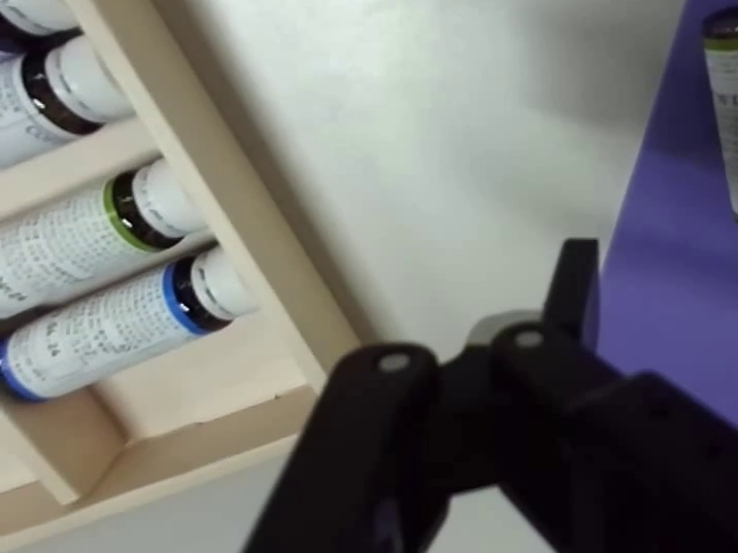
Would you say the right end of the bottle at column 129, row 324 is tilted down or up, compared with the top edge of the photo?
Up.
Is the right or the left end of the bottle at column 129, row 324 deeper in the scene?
Left.
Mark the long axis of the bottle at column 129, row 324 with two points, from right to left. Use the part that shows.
column 238, row 273 and column 0, row 385
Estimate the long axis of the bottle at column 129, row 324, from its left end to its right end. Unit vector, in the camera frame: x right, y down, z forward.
x=0.82, y=-0.39, z=-0.42
